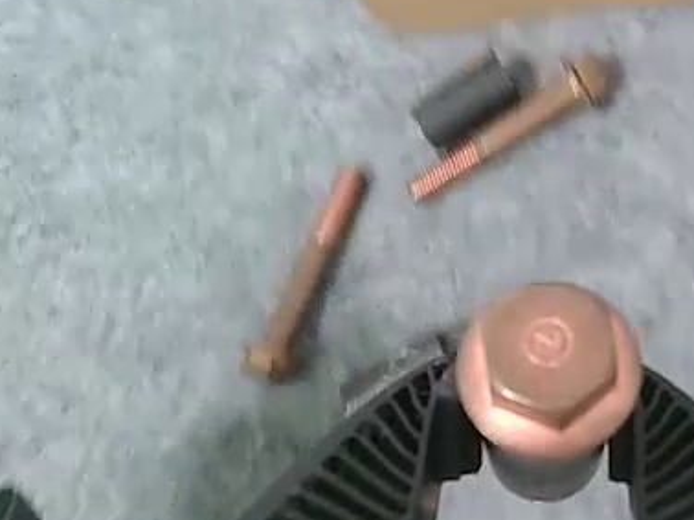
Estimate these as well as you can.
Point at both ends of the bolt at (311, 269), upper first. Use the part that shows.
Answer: (359, 167) and (261, 377)
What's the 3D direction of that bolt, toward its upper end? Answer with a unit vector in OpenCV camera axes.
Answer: [0.39, -0.90, 0.19]
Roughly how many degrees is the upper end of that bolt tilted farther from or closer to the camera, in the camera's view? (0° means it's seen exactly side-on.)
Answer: Farther by 10°
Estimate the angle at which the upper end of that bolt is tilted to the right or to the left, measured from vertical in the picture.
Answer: Right by 25°
